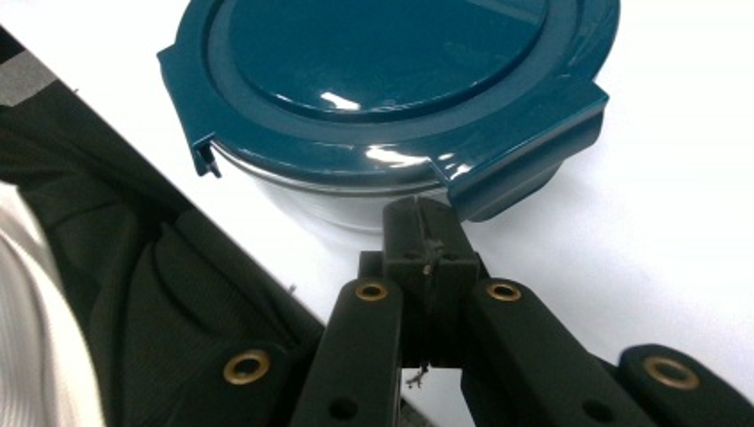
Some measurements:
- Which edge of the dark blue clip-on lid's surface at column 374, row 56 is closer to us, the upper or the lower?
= Lower
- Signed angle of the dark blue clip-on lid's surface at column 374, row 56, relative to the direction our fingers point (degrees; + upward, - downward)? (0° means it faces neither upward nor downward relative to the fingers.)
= 39
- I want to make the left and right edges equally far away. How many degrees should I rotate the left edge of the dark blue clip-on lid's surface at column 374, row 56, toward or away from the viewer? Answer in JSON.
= {"turn": "toward", "degrees": 12}
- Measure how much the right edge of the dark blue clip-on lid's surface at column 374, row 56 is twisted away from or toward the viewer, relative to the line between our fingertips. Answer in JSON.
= {"direction": "toward", "degrees": 9}
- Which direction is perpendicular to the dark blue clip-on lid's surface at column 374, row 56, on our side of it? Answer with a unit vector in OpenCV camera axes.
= [-0.14, -0.36, -0.92]
